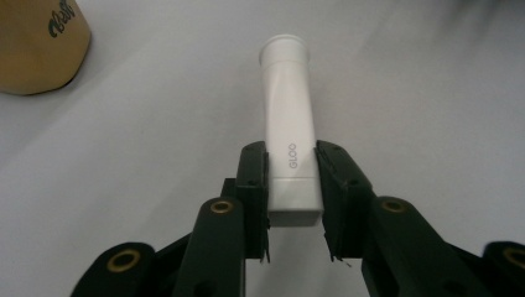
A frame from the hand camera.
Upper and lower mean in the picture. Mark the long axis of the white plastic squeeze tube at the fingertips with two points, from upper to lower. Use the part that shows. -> (x=280, y=35) and (x=296, y=226)
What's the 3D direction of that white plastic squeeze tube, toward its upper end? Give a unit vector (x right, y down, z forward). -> [-0.03, -0.90, 0.44]
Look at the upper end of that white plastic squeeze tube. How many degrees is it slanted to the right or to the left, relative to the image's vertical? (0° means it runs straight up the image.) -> 5° to the left.
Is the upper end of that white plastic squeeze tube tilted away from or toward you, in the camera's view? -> Away from me.
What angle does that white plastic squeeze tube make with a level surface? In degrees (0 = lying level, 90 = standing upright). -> 1°.
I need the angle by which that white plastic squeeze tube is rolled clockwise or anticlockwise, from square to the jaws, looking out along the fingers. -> 2° anticlockwise.
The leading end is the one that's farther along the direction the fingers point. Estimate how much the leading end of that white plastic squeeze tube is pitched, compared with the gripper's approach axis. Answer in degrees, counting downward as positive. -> -47
